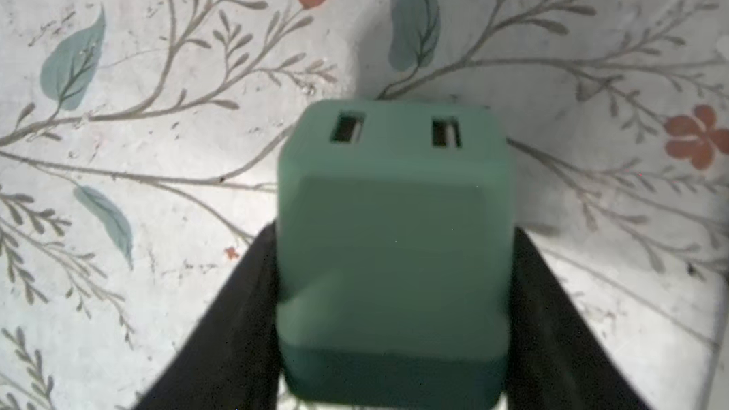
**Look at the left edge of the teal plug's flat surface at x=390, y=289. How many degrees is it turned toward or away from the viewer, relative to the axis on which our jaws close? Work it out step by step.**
Normal (right, down, forward): (-0.14, 0.48, -0.86)
Line between the fingertips: (1.00, 0.01, -0.05)
Result: Away by 5°.

